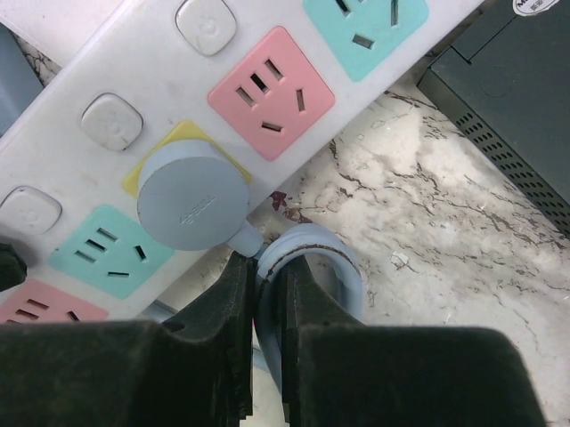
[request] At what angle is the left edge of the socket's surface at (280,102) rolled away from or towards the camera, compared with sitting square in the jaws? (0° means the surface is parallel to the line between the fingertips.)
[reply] 15 deg towards
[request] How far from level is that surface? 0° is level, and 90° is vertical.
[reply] 38 deg
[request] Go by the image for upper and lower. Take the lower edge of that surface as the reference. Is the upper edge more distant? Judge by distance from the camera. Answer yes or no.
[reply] no
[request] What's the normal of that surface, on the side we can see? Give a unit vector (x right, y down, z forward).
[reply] (0.25, 0.51, -0.82)
